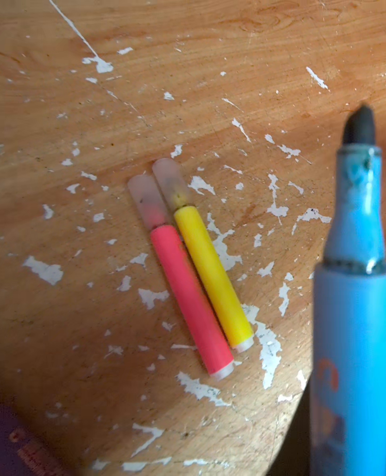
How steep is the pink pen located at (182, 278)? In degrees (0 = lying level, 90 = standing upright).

0 degrees.

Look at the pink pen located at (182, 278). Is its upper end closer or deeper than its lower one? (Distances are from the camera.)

Deeper.

